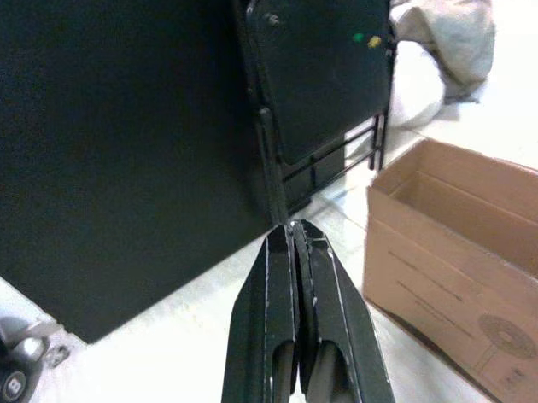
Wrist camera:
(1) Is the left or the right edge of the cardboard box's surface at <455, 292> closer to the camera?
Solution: right
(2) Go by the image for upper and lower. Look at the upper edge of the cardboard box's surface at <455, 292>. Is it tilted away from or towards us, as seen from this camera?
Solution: towards
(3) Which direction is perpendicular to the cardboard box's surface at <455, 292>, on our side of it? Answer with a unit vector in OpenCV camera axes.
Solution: x=-0.75, y=0.57, z=-0.33
